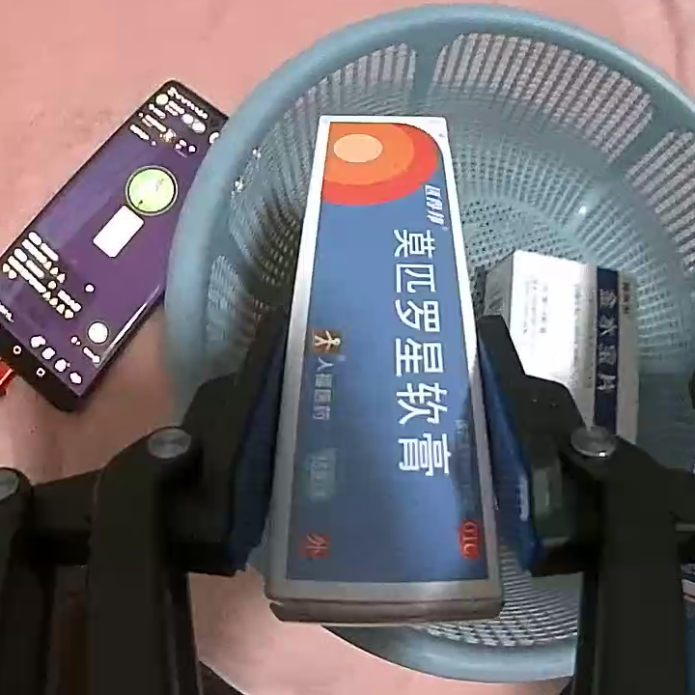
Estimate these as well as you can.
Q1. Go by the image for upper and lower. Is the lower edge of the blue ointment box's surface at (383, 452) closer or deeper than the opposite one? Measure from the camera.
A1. Closer.

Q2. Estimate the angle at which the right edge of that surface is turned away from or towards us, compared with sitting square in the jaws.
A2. 0 degrees.

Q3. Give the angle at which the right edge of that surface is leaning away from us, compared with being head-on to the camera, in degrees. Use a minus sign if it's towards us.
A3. 0

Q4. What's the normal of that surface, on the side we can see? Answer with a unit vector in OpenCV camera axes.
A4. (-0.04, -0.57, -0.82)

